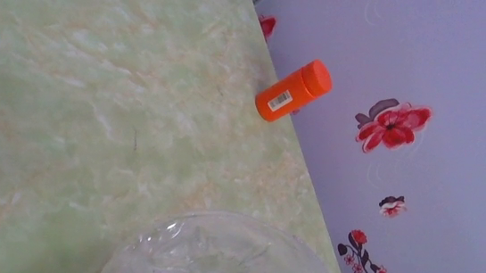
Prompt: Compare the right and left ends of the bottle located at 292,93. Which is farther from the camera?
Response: Left

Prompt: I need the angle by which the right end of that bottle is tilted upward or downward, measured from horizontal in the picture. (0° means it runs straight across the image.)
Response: 29 degrees up

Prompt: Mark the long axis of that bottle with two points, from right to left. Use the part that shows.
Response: 328,73 and 258,112

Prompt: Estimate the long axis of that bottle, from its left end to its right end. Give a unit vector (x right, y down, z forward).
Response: (0.74, -0.37, -0.56)

